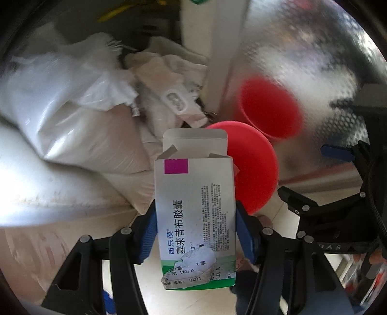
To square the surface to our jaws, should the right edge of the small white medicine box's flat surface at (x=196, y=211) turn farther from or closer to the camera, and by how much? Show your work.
Normal (right, down, forward): [0.06, -0.25, -0.96]
Line between the fingertips: [1.00, 0.01, 0.00]
Result: Turn it 4° closer to the camera
